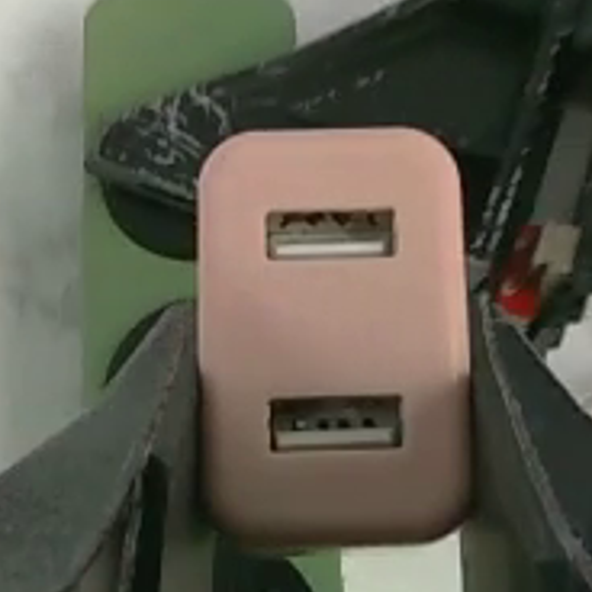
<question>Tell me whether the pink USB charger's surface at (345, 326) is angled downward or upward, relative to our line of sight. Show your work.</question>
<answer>Normal (right, down, forward): [-0.03, -0.17, -0.99]
Result: Upward.</answer>
